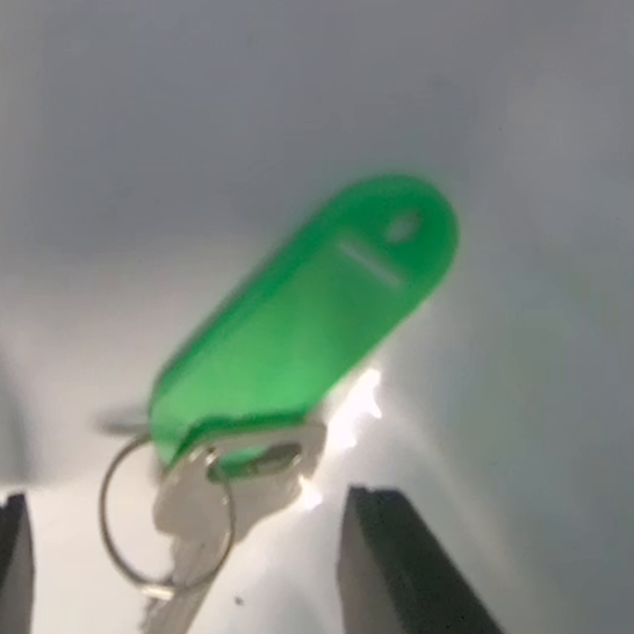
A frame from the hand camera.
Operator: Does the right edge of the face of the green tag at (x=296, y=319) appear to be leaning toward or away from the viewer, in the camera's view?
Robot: away
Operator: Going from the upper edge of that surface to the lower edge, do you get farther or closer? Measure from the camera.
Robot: farther
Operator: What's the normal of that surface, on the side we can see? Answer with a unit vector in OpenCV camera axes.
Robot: [0.39, 0.65, -0.66]
